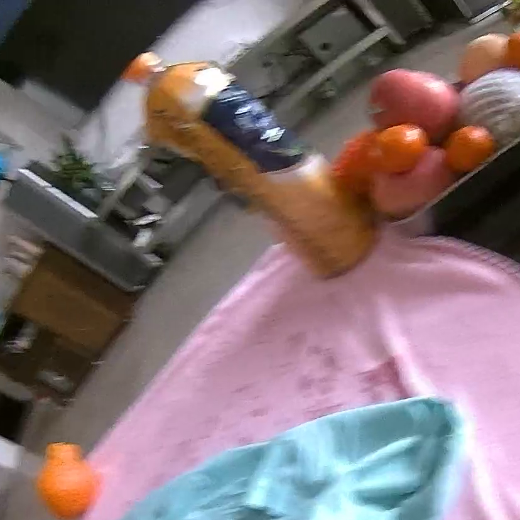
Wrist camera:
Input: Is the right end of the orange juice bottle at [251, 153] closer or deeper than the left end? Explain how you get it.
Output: Ends: right [363, 256]; left [134, 60]
Axis, left to right (right, down, forward): [0.73, 0.60, 0.34]
Result: Deeper
